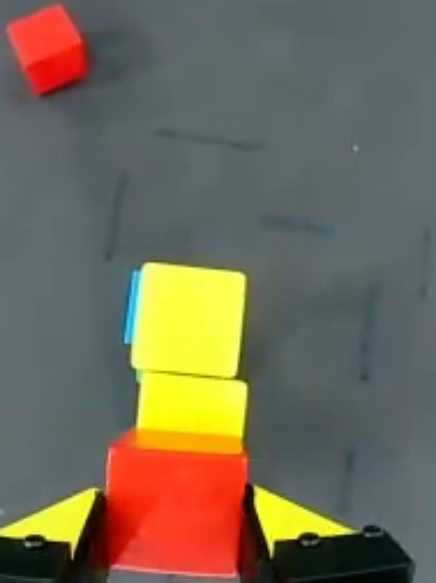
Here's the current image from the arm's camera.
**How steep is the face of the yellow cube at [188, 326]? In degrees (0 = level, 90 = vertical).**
1 deg.

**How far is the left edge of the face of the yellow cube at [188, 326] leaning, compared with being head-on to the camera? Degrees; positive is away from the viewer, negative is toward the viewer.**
-4

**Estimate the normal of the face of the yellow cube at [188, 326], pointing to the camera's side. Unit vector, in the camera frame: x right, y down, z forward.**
[0.13, -0.10, -0.99]

